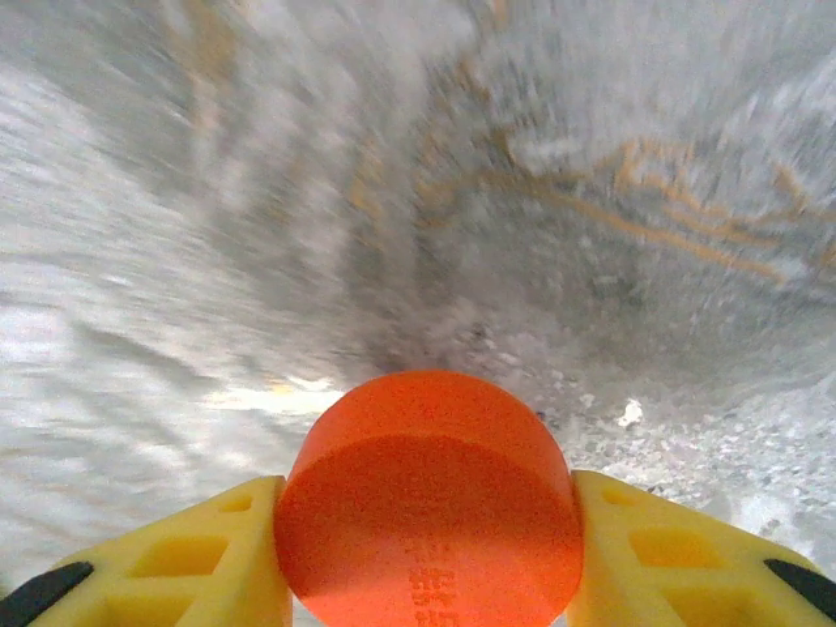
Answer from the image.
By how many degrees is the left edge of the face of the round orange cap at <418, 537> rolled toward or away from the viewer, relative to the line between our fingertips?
away by 3°
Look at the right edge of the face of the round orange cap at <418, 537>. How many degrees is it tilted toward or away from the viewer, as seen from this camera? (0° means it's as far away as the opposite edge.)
toward by 5°
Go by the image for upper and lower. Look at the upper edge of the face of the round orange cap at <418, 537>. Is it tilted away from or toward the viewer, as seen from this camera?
toward
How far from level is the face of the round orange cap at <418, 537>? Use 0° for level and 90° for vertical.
7°
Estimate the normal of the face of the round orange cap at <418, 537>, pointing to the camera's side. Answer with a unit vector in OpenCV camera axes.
x=-0.06, y=0.29, z=-0.95
